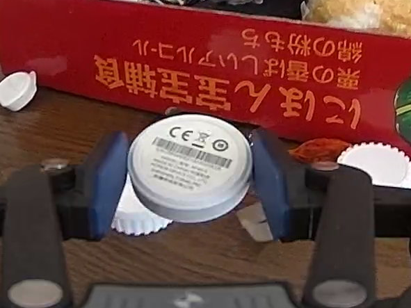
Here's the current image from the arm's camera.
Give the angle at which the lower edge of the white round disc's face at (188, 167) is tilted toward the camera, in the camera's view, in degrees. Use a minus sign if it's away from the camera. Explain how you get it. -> Normal (right, down, forward): x=-0.07, y=-0.67, z=-0.74
Result: 41
